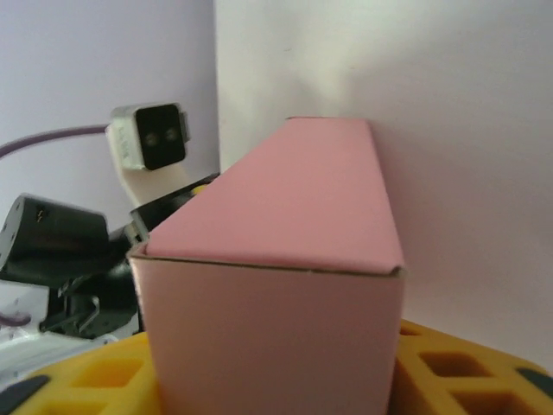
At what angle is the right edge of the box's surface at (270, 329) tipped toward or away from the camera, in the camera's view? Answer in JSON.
{"direction": "toward", "degrees": 11}

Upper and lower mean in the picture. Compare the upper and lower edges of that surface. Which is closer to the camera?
the upper edge

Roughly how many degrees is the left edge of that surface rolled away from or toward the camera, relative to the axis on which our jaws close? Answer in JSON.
{"direction": "away", "degrees": 7}

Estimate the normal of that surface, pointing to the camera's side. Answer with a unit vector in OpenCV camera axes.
(-0.14, 0.34, -0.93)

